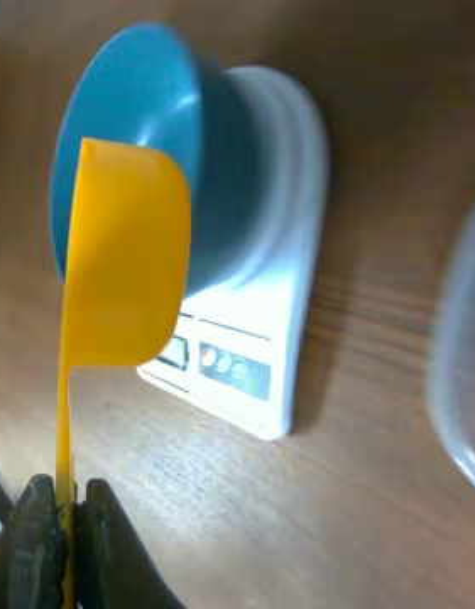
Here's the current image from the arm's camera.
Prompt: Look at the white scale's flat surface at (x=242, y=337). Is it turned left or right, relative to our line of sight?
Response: left

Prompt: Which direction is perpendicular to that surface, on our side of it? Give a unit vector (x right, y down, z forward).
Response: x=-0.73, y=0.05, z=-0.68

